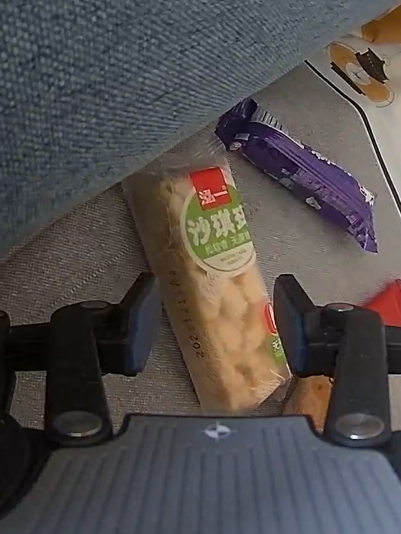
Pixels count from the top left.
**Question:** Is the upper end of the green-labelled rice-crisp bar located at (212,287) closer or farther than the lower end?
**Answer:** Closer

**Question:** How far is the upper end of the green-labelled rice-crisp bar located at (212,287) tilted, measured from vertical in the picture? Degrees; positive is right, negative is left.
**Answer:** -15

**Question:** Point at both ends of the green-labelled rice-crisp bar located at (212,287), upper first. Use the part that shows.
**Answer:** (178,162) and (247,411)

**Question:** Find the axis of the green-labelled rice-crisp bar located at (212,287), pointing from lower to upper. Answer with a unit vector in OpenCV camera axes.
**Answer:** (-0.26, -0.96, -0.14)

